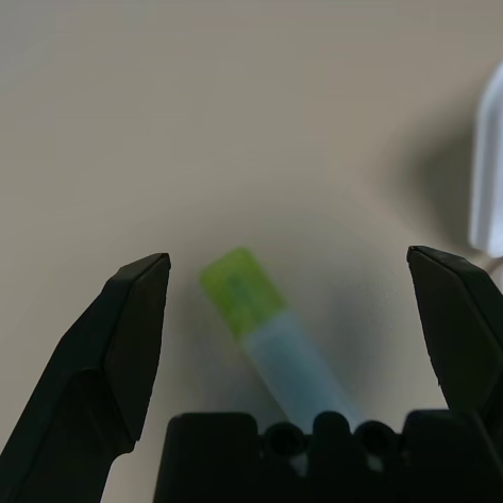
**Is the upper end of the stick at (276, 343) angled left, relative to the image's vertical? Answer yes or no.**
yes

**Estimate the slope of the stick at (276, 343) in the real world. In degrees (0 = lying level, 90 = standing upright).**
1°

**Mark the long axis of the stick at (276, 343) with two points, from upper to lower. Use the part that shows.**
(217, 259) and (340, 435)

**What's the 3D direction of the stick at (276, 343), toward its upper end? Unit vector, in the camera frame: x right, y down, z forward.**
[-0.56, -0.76, 0.32]

